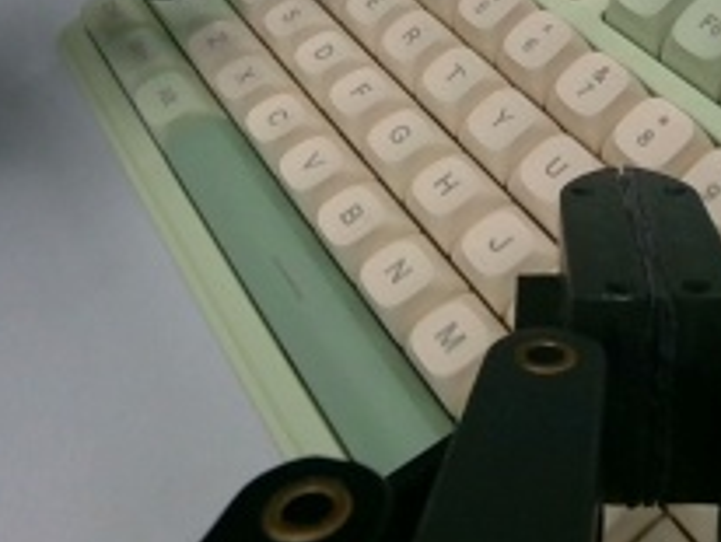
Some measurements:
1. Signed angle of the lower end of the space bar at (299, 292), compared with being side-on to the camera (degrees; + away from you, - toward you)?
-40
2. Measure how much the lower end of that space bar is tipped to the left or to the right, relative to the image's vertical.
To the right by 33°.
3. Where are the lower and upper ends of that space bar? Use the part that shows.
(410, 461) and (186, 118)
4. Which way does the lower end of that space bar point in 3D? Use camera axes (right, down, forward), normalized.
(0.47, 0.65, -0.59)
